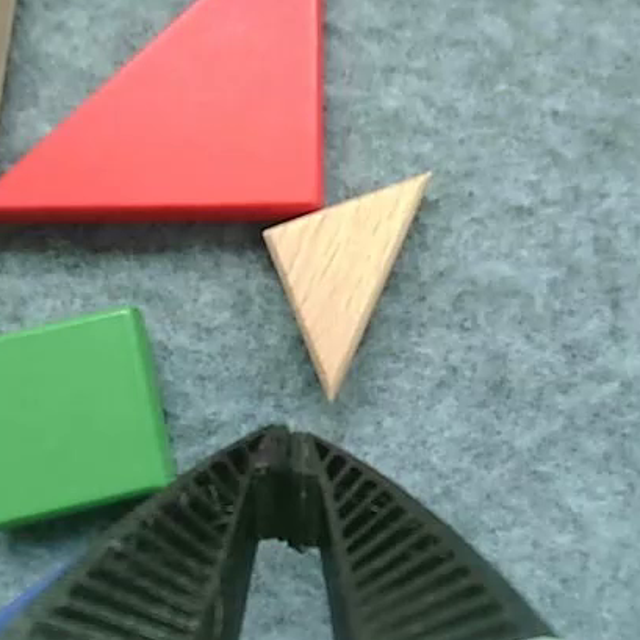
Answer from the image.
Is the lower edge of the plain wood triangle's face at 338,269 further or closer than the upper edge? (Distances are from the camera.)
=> Closer.
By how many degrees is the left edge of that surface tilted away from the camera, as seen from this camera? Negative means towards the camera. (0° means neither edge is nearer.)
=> 0
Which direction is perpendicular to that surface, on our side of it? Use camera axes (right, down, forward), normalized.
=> (-0.03, -0.14, -0.99)
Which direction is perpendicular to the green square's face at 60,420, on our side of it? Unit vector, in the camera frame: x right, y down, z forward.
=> (-0.03, -0.16, -0.99)
